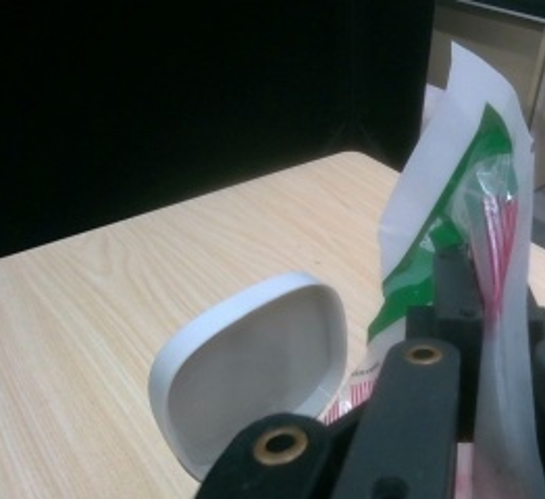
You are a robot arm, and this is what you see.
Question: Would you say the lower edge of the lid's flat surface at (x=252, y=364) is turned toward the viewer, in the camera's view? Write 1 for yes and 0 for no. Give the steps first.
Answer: Normal (right, down, forward): x=0.62, y=0.45, z=-0.64
Result: 0

